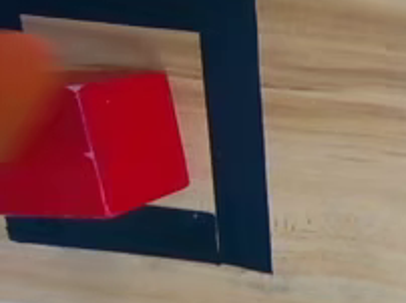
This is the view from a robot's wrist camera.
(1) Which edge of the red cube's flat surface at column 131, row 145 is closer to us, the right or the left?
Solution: Left.
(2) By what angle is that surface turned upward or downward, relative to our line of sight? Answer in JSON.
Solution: {"direction": "up", "degrees": 7}
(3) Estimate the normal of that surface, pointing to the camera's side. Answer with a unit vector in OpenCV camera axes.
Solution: (0.86, -0.07, -0.50)
